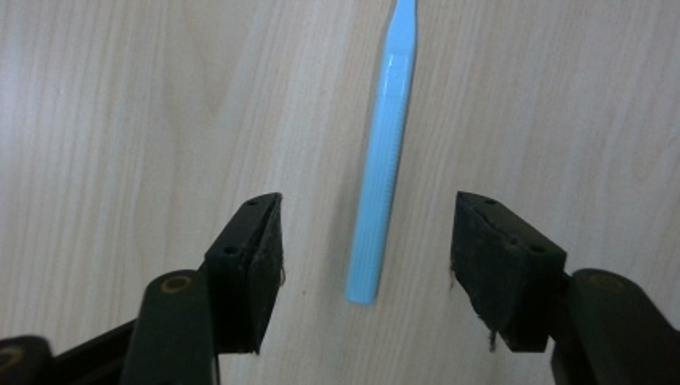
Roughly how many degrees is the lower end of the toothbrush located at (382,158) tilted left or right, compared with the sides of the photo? left by 9°
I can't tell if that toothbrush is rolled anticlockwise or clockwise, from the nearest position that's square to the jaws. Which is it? clockwise
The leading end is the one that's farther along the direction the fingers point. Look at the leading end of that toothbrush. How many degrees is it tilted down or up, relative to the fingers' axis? up by 74°
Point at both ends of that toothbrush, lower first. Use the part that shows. (359,303) and (408,0)
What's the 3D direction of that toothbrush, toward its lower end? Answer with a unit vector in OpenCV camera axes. (-0.16, 0.99, 0.02)
